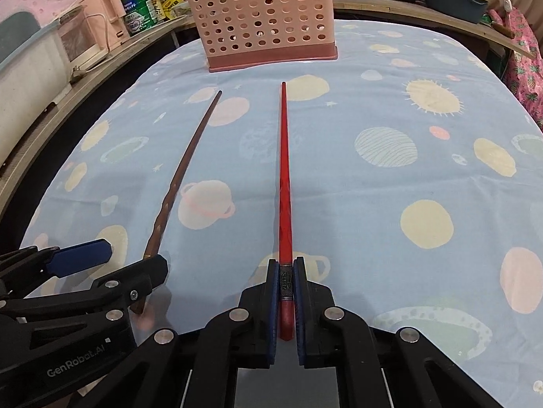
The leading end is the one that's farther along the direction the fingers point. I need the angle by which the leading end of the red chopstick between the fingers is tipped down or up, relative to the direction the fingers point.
up by 38 deg
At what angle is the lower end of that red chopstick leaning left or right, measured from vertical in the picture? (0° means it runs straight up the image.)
right by 1 deg
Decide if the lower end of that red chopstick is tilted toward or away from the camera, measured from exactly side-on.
toward
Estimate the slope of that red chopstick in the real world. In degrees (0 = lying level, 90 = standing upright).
3 deg
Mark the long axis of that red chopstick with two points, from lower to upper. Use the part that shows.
x=287, y=340 and x=283, y=82
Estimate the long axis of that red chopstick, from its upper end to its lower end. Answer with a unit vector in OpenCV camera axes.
x=-0.02, y=0.79, z=-0.62
